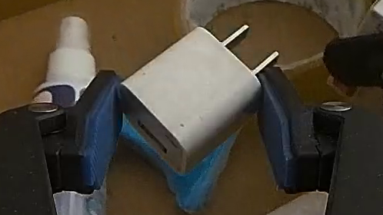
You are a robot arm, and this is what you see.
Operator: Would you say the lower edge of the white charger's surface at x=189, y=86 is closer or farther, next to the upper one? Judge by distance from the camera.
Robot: Closer.
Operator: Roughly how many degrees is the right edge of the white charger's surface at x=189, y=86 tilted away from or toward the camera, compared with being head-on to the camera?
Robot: 0°.
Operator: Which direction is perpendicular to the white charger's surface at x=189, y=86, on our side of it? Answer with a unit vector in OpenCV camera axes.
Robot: x=0.01, y=-0.45, z=-0.89
